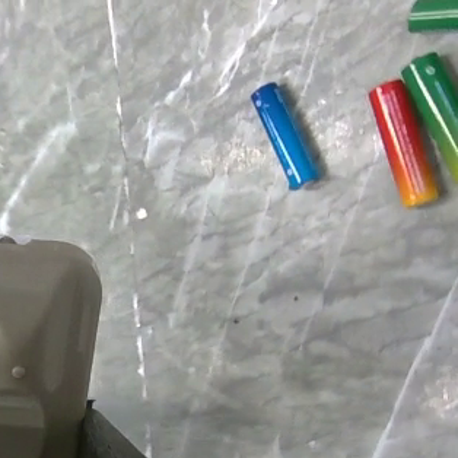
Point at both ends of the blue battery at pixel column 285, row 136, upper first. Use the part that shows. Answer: column 262, row 86 and column 308, row 184
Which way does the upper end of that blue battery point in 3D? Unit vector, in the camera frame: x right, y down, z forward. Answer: [-0.40, -0.90, 0.19]
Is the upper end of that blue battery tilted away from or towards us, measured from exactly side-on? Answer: away from us
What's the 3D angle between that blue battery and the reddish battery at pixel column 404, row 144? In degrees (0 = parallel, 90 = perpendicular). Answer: 7°
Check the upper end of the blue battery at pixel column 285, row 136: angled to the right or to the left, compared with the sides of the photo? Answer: to the left
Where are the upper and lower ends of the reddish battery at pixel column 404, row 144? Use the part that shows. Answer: column 385, row 82 and column 422, row 204
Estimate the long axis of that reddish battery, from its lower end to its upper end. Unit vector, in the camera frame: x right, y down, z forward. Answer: [-0.29, -0.95, 0.14]
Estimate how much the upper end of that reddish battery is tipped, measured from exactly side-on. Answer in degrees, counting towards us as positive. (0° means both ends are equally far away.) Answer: -10
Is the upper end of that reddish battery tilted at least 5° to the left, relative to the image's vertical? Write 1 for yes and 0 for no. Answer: 1
